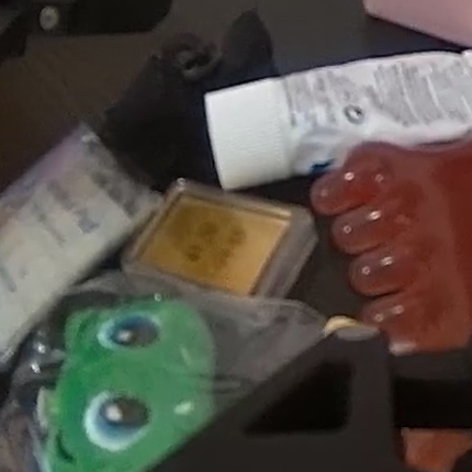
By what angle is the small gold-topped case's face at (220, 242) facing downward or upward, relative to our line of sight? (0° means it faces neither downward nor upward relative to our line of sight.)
43 degrees upward
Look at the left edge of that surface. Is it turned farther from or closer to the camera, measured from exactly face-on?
Farther from the camera
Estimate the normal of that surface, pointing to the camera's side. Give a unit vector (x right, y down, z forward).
[-0.31, -0.66, -0.69]
